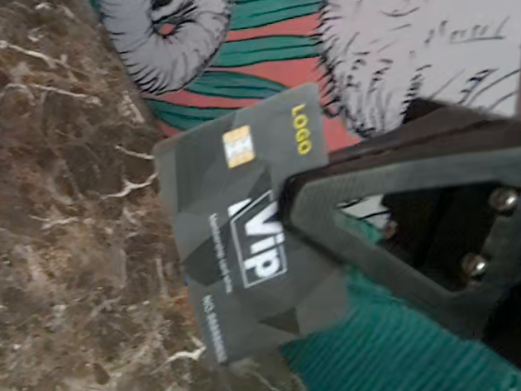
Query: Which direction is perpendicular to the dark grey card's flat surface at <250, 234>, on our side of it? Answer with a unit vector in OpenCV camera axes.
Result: [0.38, 0.27, -0.88]
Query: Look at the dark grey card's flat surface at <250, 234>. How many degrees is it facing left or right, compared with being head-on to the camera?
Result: right by 23°
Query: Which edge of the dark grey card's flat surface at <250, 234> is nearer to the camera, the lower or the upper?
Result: upper
